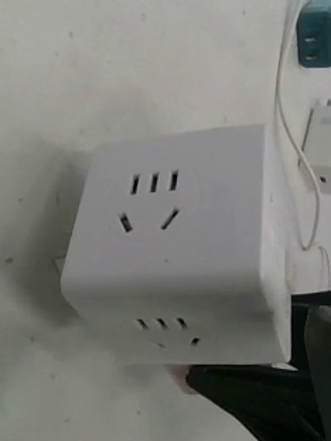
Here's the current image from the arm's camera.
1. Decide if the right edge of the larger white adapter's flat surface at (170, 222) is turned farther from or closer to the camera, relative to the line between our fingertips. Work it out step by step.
Normal (right, down, forward): [-0.28, -0.54, -0.80]
Line between the fingertips: [1.00, 0.00, 0.00]
Result: Closer to the camera
